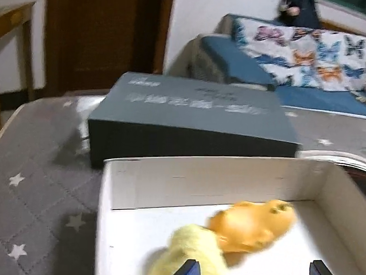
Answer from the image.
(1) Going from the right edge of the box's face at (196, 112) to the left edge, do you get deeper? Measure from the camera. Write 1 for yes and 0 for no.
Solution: 0
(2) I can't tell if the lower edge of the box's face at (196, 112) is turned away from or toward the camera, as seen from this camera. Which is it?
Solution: Toward
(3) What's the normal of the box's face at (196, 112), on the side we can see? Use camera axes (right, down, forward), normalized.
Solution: (0.09, -0.87, -0.49)
